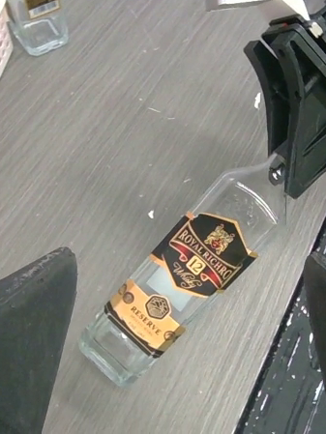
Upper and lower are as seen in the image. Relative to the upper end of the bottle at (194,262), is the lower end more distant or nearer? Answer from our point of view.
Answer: More distant.
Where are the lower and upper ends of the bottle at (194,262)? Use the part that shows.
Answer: (100,369) and (282,162)
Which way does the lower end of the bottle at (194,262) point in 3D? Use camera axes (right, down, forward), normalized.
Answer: [-0.64, 0.75, 0.14]
